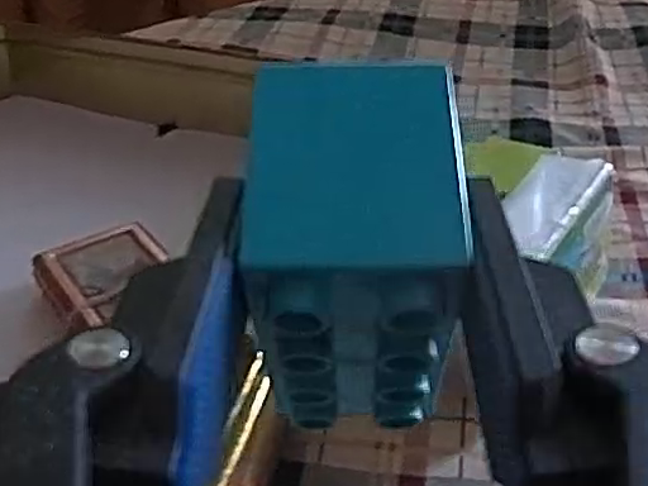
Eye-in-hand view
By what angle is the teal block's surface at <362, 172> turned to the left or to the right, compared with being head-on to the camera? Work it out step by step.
Normal (right, down, forward): x=-0.04, y=-0.50, z=-0.86
Result: 0 degrees
